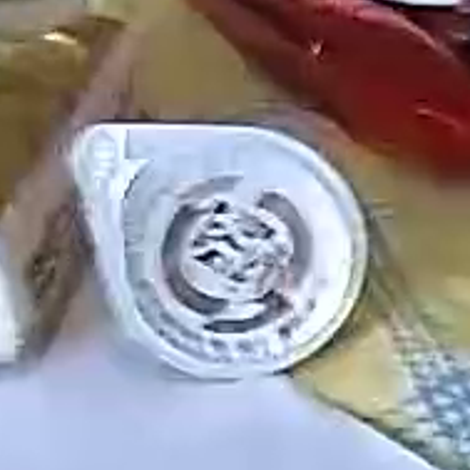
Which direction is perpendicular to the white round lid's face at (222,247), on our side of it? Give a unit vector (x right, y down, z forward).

(-0.28, 0.32, -0.90)

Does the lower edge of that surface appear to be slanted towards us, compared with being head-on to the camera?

no

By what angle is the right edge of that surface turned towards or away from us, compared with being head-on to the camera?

towards by 18°

